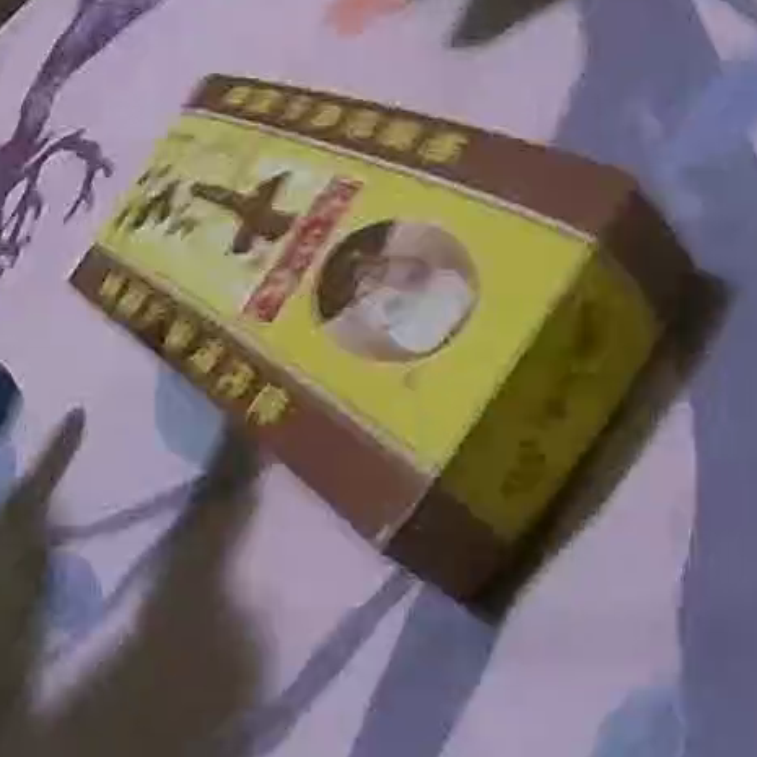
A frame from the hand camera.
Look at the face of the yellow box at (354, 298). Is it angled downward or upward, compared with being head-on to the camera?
upward
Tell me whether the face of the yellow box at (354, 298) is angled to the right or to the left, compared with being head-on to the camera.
to the left
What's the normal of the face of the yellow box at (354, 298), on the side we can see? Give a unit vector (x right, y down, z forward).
[-0.55, -0.46, -0.70]
